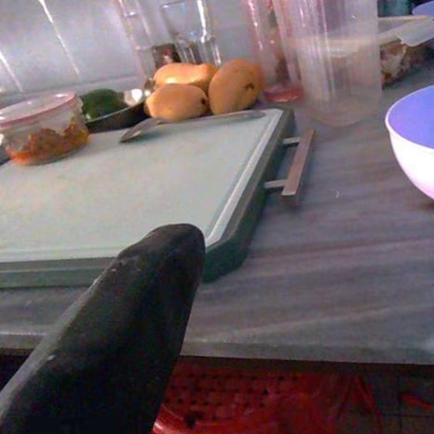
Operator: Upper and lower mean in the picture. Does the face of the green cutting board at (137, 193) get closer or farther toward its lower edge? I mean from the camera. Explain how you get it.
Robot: Normal (right, down, forward): x=-0.30, y=-0.82, z=-0.49
Result: closer
